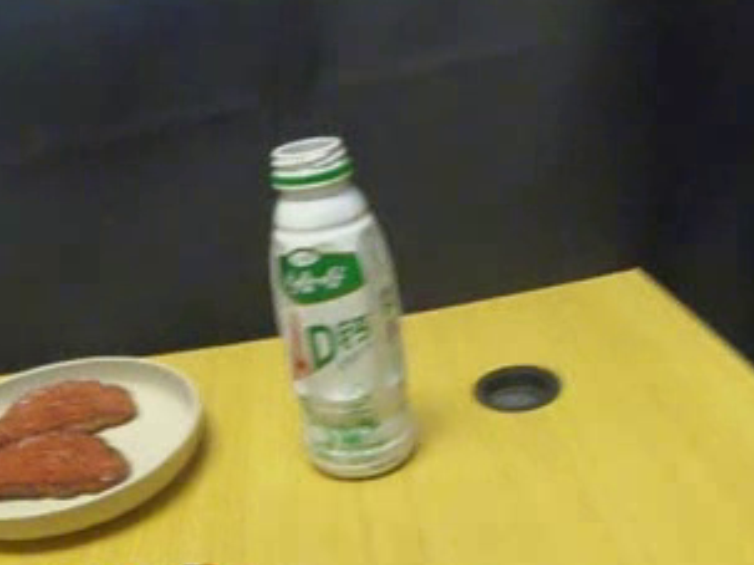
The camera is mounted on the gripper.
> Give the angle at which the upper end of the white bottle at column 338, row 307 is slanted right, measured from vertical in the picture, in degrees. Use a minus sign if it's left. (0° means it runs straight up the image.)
-9
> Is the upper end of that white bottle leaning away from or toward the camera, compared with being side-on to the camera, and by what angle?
19 deg toward.
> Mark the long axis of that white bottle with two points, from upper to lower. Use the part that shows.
column 309, row 138 and column 361, row 477
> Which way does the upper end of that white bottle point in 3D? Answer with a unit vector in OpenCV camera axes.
(-0.12, -0.95, -0.29)
